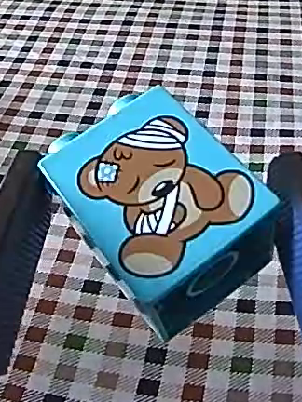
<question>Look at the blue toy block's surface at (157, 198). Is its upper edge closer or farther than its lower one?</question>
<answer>farther</answer>
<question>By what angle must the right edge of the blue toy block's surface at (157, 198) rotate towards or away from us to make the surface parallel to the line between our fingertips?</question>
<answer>turn it 7° away from us</answer>
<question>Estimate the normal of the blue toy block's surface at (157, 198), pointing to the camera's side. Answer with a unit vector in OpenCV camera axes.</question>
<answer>[-0.13, -0.46, -0.88]</answer>
